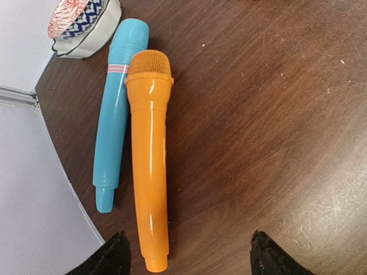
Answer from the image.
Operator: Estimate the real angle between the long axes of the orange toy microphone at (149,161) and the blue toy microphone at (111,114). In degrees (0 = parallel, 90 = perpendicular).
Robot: 10 degrees.
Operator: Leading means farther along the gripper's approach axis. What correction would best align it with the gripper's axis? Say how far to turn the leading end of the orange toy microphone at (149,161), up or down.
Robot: Turn it 67 degrees down.
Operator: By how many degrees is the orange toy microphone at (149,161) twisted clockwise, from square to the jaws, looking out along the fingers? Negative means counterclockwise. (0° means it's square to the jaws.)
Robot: -1
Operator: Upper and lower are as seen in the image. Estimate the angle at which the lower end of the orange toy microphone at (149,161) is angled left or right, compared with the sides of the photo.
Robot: 2 degrees right.
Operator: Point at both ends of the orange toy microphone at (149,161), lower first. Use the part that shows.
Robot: (157,272) and (150,50)
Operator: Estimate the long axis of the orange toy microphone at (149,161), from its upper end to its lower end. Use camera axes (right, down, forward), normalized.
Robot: (0.02, 1.00, 0.00)
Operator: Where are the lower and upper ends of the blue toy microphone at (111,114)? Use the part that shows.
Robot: (106,213) and (130,18)
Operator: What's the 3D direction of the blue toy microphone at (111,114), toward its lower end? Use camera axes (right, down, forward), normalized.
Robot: (-0.14, 0.99, 0.09)
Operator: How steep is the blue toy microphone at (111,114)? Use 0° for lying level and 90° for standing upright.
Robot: 6 degrees.
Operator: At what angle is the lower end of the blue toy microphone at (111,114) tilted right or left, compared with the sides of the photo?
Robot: 7 degrees left.
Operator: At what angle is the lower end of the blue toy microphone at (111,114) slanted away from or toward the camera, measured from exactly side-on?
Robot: 1 degree away.
